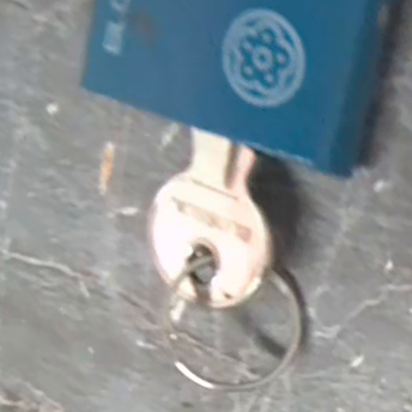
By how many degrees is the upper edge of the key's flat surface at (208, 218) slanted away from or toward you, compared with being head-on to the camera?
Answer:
4 degrees away from me
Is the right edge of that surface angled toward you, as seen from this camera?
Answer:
yes
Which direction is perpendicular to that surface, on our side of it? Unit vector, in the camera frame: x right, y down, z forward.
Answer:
x=-0.58, y=-0.07, z=-0.81
